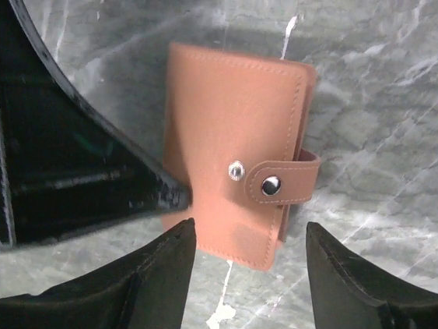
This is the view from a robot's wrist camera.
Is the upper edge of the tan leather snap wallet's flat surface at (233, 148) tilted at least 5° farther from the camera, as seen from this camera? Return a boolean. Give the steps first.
Normal (right, down, forward): x=-0.46, y=0.28, z=-0.84
Result: false
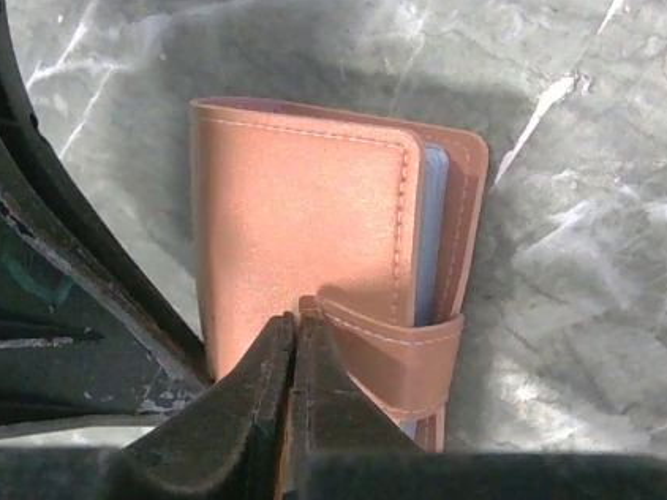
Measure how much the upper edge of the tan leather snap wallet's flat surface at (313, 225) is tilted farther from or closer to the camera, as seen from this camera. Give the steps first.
Normal (right, down, forward): x=-0.55, y=0.17, z=-0.82
Result: closer by 10°
